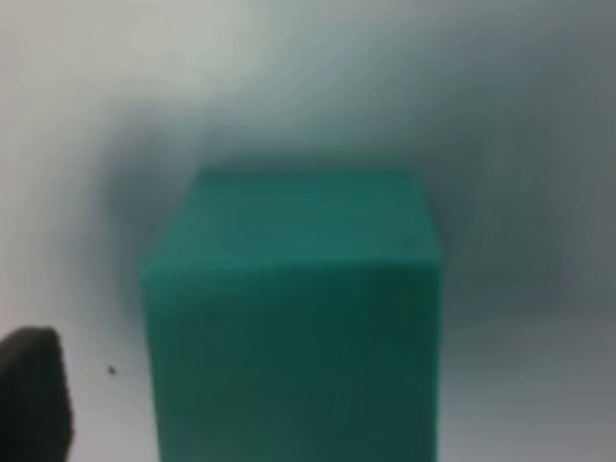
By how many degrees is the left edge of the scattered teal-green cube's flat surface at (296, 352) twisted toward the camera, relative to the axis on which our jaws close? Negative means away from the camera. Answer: 0
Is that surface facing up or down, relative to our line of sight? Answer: Down
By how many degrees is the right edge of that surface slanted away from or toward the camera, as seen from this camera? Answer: Away from the camera by 1°
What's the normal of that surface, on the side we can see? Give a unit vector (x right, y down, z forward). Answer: [0.02, 0.34, -0.94]
